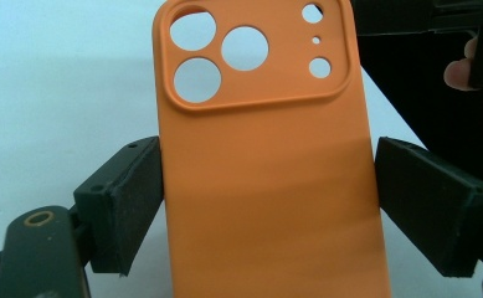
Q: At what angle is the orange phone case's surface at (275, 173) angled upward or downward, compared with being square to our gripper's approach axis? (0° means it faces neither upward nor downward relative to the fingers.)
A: Upward by 21°.
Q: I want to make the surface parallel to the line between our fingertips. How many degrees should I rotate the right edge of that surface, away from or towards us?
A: Turn it away from us by 1°.
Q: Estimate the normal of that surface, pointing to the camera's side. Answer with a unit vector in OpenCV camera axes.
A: (-0.02, -0.06, -1.00)
